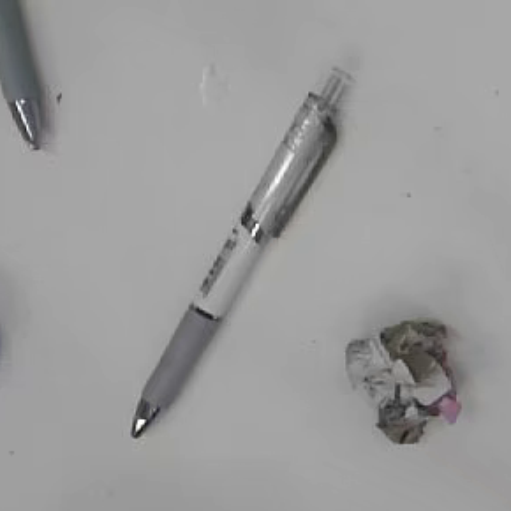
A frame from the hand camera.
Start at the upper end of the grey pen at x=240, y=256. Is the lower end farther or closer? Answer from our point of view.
farther
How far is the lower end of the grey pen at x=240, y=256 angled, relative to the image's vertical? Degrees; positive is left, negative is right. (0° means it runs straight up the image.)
31
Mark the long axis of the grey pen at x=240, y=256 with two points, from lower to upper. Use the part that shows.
x=131, y=435 and x=348, y=75
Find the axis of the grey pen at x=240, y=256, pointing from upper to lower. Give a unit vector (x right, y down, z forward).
(-0.51, 0.84, 0.16)
